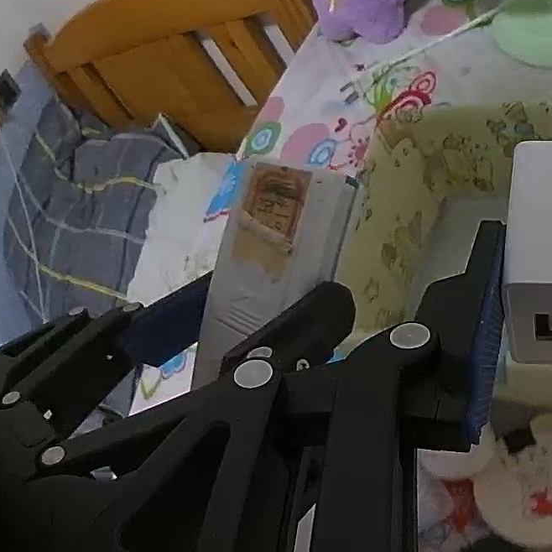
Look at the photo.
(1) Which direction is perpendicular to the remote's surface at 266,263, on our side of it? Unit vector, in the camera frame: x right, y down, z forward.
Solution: [-0.60, -0.17, -0.79]
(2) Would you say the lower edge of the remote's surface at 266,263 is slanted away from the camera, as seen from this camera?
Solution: No.
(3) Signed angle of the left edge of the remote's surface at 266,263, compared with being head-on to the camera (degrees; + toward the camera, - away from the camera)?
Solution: -38
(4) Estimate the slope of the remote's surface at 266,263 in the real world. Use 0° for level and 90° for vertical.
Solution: 17 deg.
